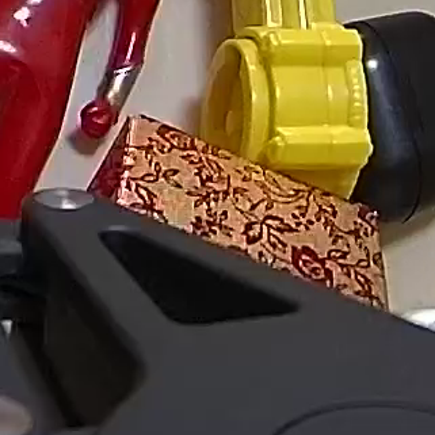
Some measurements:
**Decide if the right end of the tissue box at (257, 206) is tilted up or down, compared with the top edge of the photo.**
down

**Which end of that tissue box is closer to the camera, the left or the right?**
left

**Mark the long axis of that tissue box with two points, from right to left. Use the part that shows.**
(401, 269) and (112, 140)

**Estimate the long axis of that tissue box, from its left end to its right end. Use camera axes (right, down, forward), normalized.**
x=0.90, y=0.41, z=0.15

